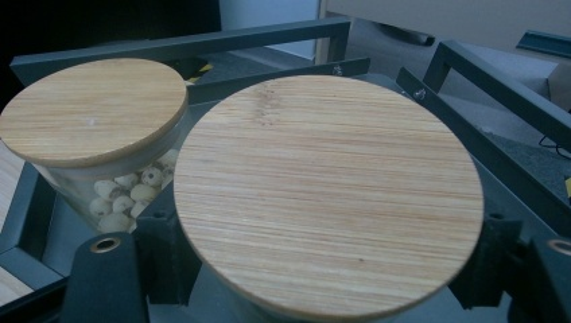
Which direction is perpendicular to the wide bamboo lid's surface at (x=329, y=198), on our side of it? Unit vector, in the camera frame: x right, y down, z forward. x=0.01, y=-0.64, z=-0.77
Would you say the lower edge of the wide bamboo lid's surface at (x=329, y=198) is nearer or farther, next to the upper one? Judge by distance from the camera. Nearer.
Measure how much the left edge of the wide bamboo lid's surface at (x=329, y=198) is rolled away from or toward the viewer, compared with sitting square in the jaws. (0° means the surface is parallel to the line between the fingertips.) 0 deg.
